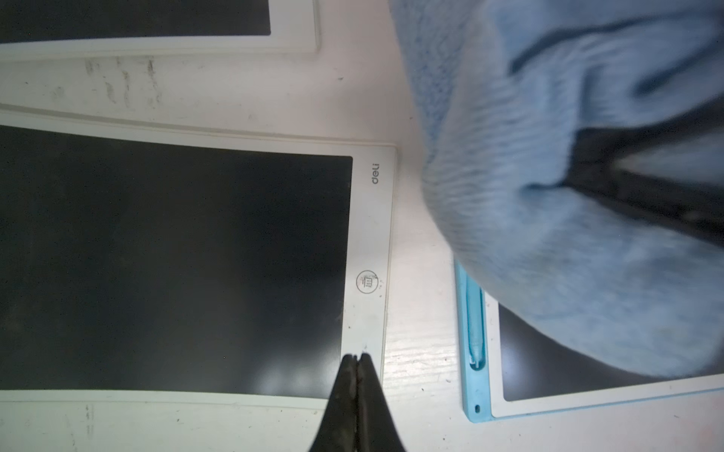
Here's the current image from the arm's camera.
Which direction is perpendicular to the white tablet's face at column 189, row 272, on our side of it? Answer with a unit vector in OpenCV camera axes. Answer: (0.07, 0.06, -1.00)
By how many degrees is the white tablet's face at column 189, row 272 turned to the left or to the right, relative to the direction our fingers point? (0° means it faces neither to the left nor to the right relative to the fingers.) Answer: To the right by 4°.
